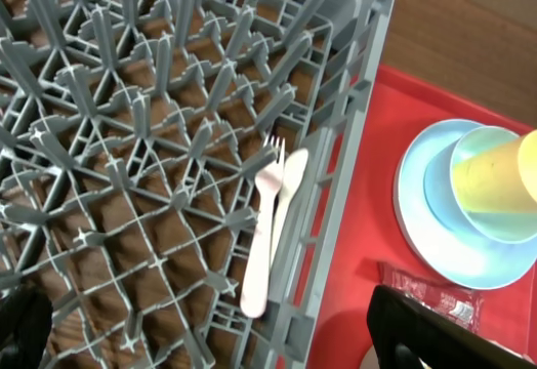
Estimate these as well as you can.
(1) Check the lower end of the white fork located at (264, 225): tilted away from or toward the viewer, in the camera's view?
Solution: toward
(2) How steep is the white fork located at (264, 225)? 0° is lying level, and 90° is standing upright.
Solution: 4 degrees
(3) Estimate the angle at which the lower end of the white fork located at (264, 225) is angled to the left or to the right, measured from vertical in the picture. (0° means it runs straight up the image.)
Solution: 9 degrees left
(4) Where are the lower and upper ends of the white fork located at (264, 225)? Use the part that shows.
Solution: (250, 317) and (277, 137)
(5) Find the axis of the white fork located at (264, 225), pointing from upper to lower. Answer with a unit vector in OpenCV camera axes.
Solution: (-0.14, 0.94, -0.31)
